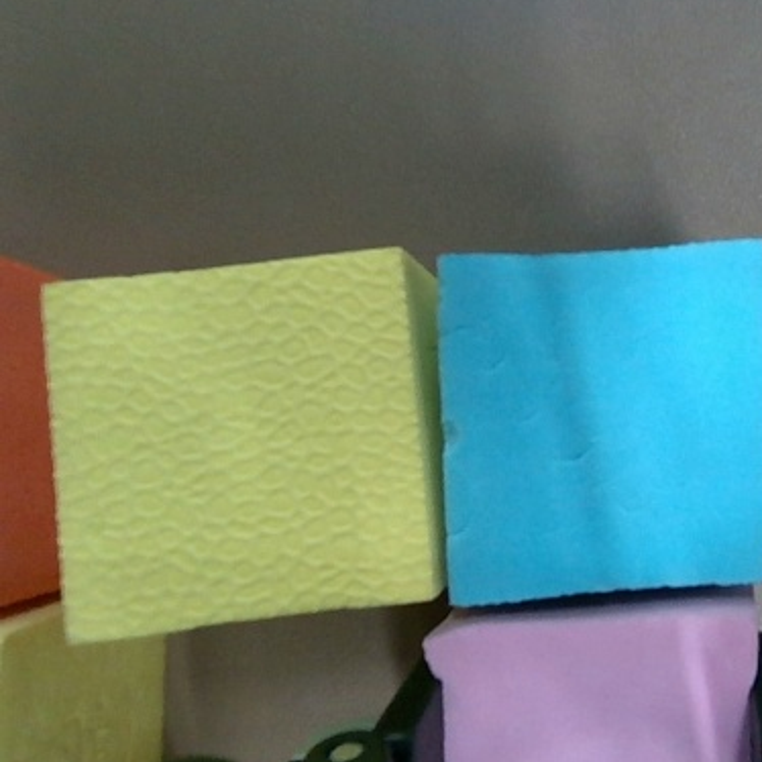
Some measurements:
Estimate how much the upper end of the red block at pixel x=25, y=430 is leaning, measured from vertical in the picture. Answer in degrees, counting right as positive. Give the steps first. Ends: upper x=16, y=260; lower x=33, y=602
Result: -3
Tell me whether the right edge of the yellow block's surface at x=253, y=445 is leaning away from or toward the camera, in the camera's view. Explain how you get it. Normal (right, down, forward): (-0.27, -0.07, -0.96)
Result: Toward
